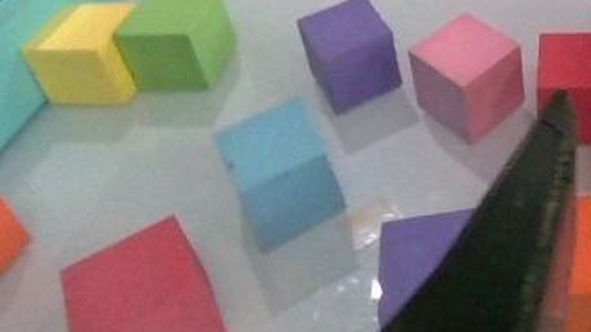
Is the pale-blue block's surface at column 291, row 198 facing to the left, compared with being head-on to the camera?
No.
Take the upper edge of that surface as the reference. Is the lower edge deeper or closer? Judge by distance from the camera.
Deeper.
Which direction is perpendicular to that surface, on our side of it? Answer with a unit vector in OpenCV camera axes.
x=0.35, y=0.62, z=-0.70
